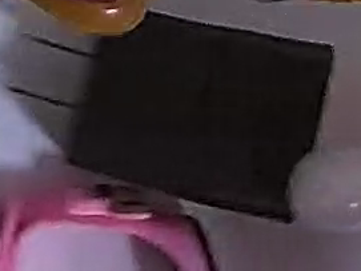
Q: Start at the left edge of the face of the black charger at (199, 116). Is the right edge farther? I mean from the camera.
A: yep
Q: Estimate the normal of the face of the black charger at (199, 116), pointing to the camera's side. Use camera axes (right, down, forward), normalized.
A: [0.12, 0.06, -0.99]
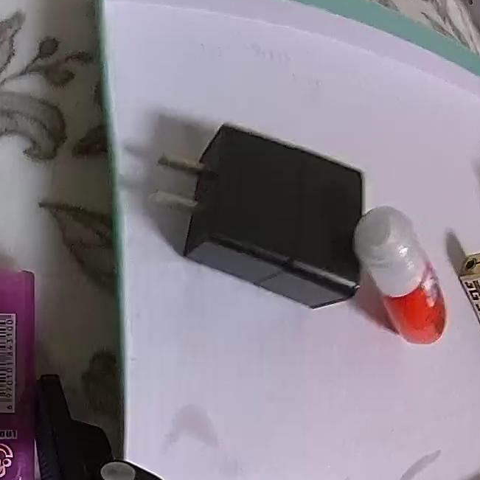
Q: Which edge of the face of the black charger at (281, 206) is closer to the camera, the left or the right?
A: left
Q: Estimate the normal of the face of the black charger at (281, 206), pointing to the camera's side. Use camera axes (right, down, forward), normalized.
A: [0.36, -0.28, -0.89]
